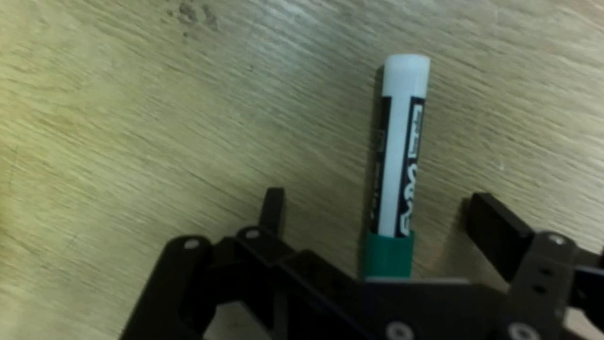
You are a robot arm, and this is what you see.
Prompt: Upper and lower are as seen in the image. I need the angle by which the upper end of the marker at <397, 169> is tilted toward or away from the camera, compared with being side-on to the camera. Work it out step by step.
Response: Ends: upper <409, 54>; lower <385, 282>
Axis, lower to upper (right, down, forward): x=0.08, y=-0.99, z=-0.09
Result: Toward the camera by 4°

